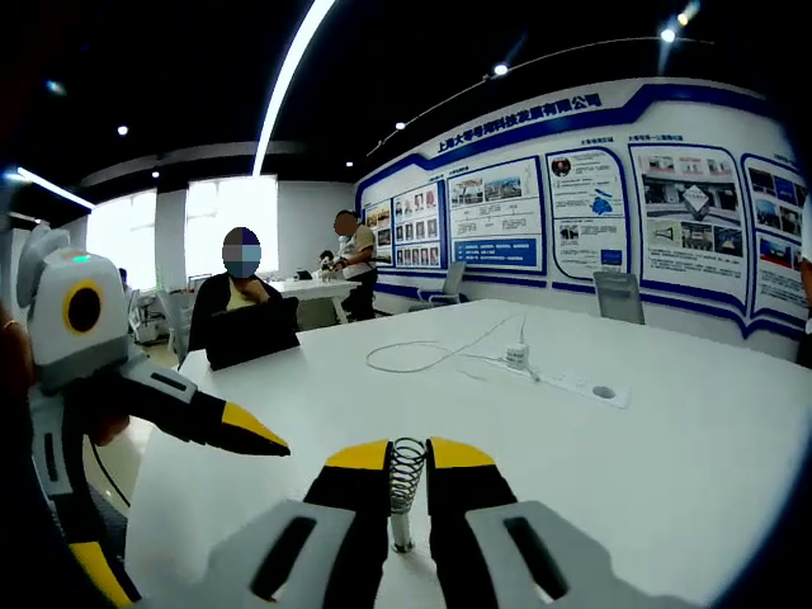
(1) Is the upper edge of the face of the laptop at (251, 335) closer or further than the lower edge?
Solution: closer
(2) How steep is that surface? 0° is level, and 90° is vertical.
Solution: 79°
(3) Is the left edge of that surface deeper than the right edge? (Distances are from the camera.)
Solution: no
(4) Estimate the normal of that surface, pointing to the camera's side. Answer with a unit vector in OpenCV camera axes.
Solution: [0.79, 0.27, -0.55]
